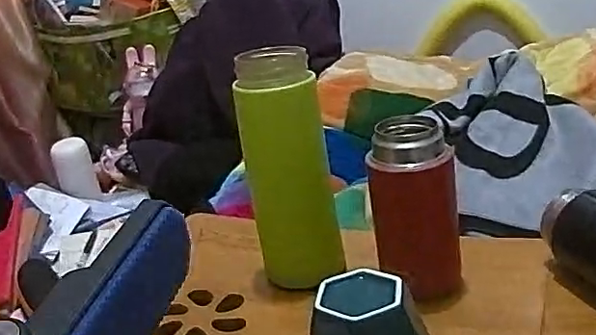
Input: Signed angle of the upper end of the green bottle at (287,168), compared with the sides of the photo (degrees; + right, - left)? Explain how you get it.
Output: Ends: upper (268,47); lower (310,288)
Result: -10
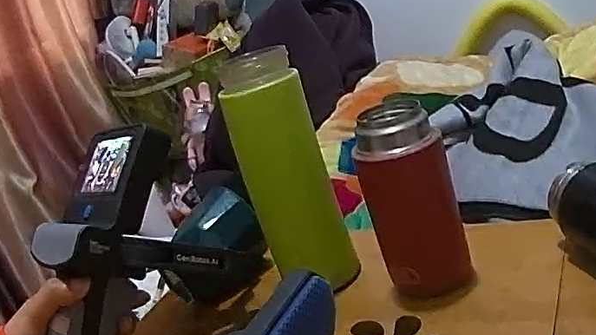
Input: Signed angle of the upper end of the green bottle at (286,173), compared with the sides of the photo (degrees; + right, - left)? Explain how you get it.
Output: Ends: upper (247,52); lower (335,291)
Result: -20
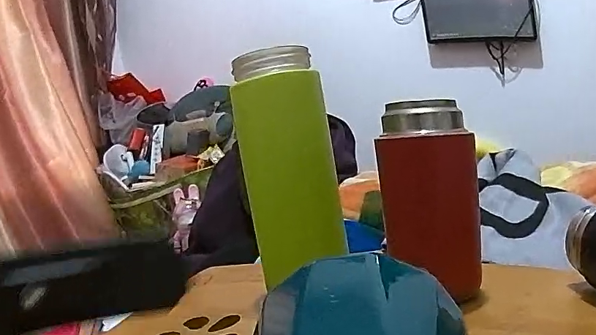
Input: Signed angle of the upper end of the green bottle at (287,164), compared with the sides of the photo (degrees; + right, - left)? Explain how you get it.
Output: Ends: upper (269,47); lower (307,282)
Result: -9
